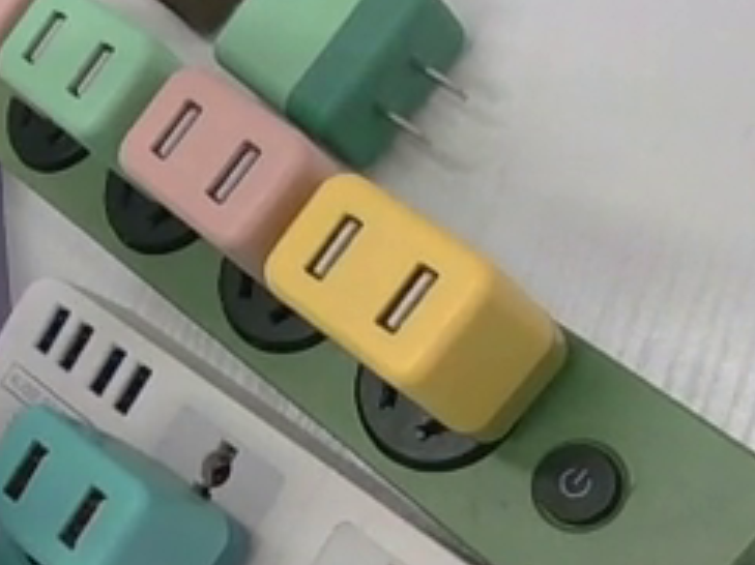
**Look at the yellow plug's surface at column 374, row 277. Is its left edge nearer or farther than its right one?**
farther

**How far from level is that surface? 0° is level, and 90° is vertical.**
1°

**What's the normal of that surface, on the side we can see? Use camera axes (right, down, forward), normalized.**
[-0.40, -0.32, -0.86]

